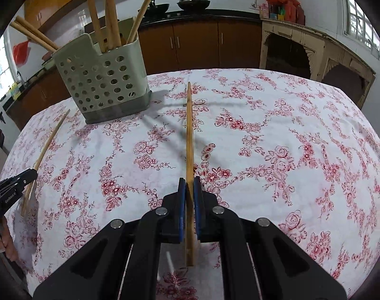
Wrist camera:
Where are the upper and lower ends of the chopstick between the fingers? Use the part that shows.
column 189, row 82 and column 190, row 266
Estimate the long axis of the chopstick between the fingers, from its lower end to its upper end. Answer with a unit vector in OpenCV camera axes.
(0.00, -0.80, 0.61)
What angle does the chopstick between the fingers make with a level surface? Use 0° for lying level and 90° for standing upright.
1°
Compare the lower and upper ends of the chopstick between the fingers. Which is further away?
the upper end
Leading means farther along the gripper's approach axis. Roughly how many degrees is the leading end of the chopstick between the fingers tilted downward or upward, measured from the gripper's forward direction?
upward by 36°
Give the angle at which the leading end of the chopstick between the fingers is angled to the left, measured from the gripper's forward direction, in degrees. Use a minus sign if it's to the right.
0
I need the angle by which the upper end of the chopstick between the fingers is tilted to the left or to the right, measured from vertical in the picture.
0°
